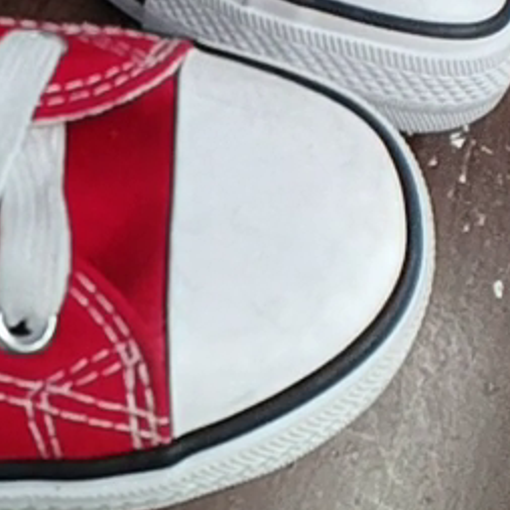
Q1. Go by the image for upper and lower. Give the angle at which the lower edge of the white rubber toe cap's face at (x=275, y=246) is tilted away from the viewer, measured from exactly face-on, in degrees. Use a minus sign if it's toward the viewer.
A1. -18

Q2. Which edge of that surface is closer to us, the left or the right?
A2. The left edge

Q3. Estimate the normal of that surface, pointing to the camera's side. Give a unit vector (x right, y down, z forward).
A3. (0.23, -0.29, -0.93)

